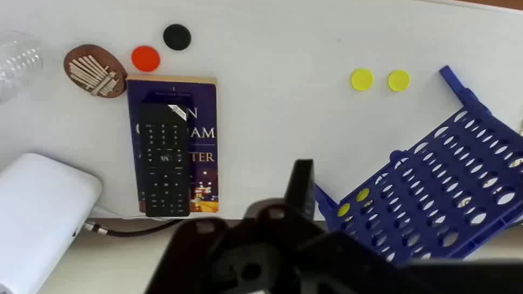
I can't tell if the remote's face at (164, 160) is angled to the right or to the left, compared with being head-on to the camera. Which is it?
to the left
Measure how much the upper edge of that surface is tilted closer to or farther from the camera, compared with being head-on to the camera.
closer to the camera by 30 degrees
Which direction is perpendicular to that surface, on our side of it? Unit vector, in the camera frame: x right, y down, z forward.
(-0.07, 0.46, -0.88)
